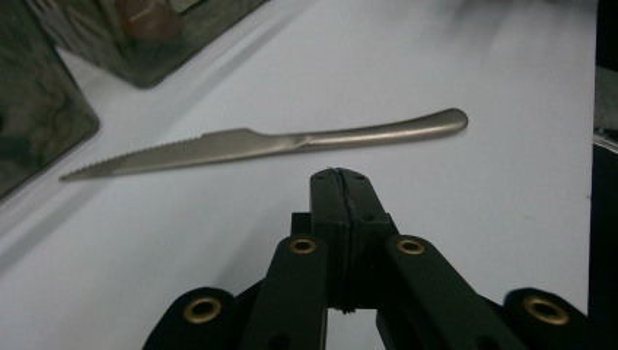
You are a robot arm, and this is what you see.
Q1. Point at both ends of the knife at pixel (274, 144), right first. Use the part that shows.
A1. (467, 125) and (58, 167)

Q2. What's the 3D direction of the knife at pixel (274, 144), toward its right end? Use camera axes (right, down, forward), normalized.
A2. x=0.98, y=-0.12, z=0.16

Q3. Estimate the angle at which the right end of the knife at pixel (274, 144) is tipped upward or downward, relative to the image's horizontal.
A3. upward by 6 deg

